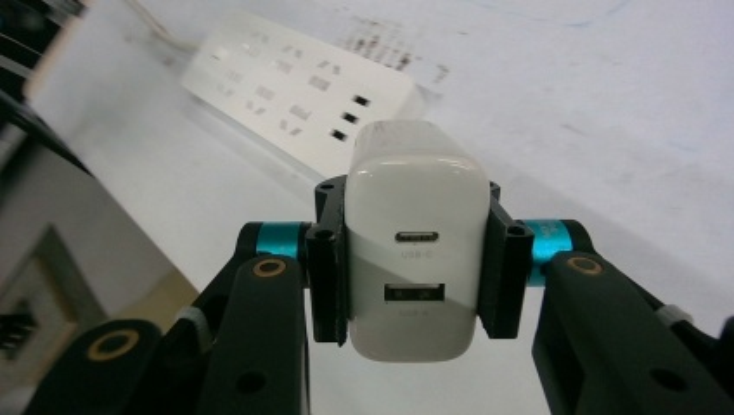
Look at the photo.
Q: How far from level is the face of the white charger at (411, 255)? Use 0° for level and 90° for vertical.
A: 40 degrees
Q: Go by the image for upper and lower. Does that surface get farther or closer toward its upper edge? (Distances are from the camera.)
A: closer
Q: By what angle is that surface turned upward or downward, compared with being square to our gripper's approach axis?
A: 1 degree up
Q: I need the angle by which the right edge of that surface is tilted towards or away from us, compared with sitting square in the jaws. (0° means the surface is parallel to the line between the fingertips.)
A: 0 degrees
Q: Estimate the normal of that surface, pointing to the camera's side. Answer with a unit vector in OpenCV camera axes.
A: (0.00, 0.28, -0.96)
